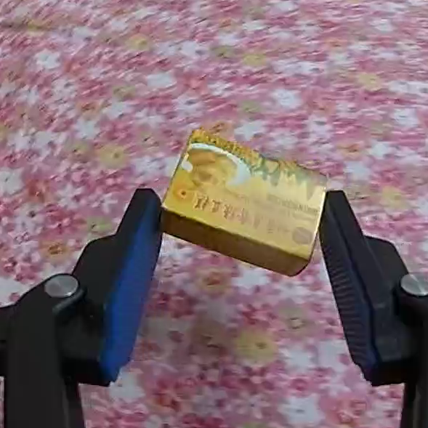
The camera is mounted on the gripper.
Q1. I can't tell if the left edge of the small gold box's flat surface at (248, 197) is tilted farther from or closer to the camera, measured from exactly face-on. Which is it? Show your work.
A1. Normal (right, down, forward): x=0.14, y=-0.34, z=-0.93
Result: closer to the camera

